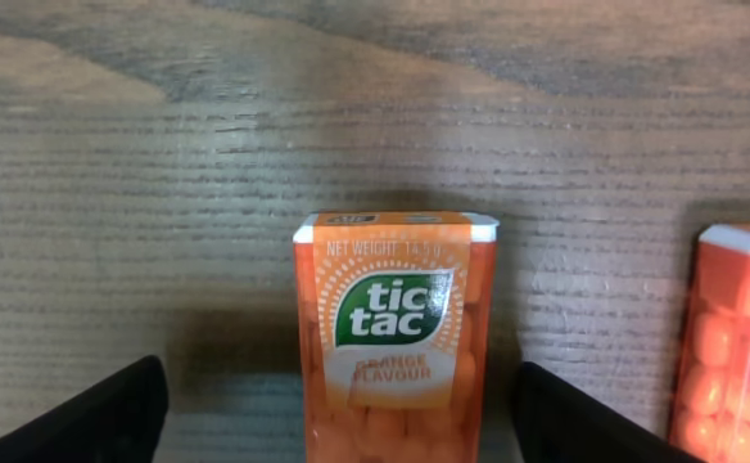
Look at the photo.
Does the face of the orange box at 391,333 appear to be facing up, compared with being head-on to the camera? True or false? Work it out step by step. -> Normal (right, down, forward): [0.06, 0.19, -0.98]
Result: false
